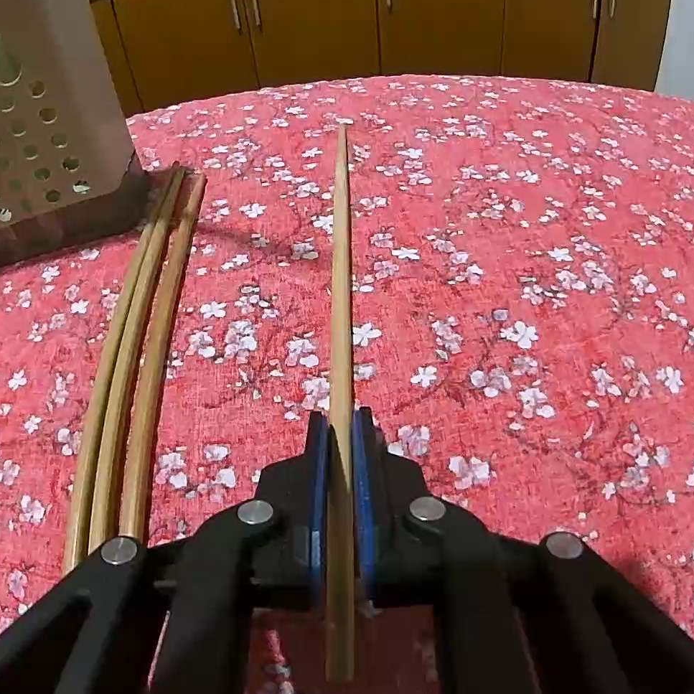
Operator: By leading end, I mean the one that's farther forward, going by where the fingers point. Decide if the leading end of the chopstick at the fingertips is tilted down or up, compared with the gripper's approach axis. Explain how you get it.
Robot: Ends: upper (341, 125); lower (341, 680)
Axis, lower to upper (right, down, forward): [-0.01, -0.79, 0.61]
Fingers: [-0.02, -0.33, 0.94]
Result: Up
